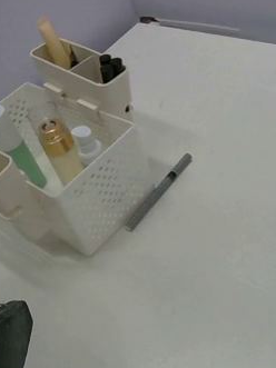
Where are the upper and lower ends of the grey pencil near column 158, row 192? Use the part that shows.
column 190, row 155 and column 126, row 229
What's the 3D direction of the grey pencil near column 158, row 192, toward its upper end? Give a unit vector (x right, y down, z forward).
[0.60, -0.67, 0.43]
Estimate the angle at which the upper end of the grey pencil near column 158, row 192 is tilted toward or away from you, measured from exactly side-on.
away from me by 27°
